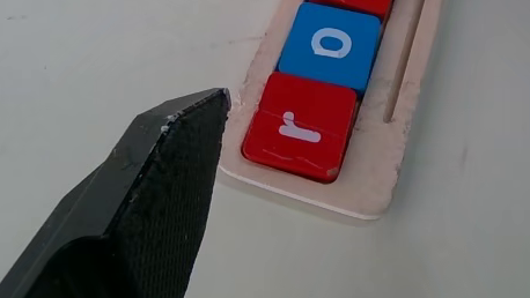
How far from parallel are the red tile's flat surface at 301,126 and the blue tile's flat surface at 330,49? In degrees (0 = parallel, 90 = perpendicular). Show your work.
Normal (right, down, forward): x=-0.12, y=-0.30, z=-0.95
Other normal: x=-0.11, y=-0.33, z=-0.94
Result: 2 degrees
